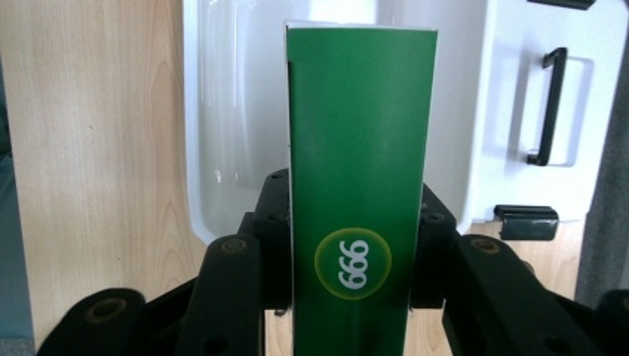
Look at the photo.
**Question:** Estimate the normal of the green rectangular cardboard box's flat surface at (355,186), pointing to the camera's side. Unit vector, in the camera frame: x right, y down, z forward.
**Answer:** x=0.01, y=0.28, z=-0.96

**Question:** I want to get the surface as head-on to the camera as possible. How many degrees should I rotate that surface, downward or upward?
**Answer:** Turn it 18° upward.

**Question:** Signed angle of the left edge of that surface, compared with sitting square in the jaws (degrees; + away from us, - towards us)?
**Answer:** 0

